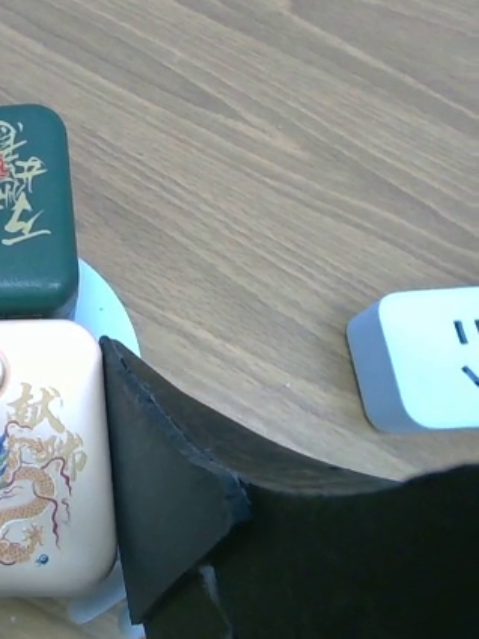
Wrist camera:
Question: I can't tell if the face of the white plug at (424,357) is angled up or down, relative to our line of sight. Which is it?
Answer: Up

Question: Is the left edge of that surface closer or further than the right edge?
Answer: Closer

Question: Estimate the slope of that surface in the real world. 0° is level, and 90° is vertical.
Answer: 2°

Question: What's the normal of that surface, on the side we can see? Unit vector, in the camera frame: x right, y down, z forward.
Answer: x=0.25, y=-0.28, z=-0.93

